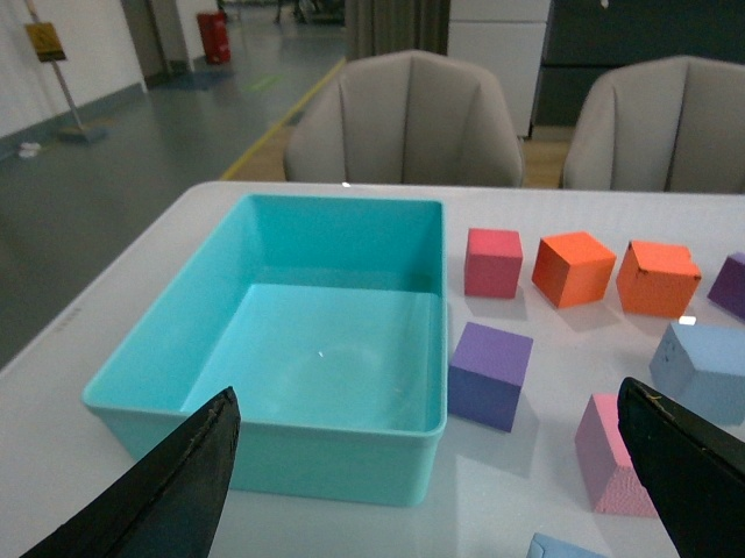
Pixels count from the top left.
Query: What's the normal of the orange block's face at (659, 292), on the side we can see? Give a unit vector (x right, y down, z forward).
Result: (-0.27, 0.58, -0.77)
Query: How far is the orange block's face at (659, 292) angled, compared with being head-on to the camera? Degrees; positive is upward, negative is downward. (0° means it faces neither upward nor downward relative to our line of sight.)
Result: -37
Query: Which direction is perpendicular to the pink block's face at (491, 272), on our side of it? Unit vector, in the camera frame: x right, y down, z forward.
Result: (-0.16, 0.60, -0.78)
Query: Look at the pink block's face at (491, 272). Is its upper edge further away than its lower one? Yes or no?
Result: no
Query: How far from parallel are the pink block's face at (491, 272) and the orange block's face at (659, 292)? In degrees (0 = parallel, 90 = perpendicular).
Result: 6 deg
